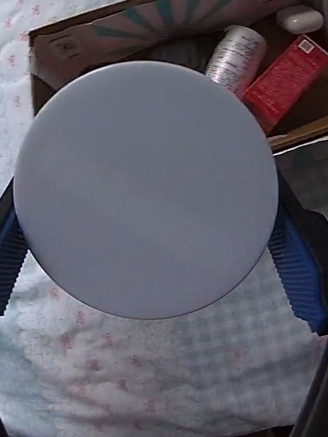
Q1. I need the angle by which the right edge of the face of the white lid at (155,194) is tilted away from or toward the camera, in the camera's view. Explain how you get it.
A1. Normal (right, down, forward): x=-0.05, y=0.28, z=-0.96
Result: toward the camera by 4 degrees

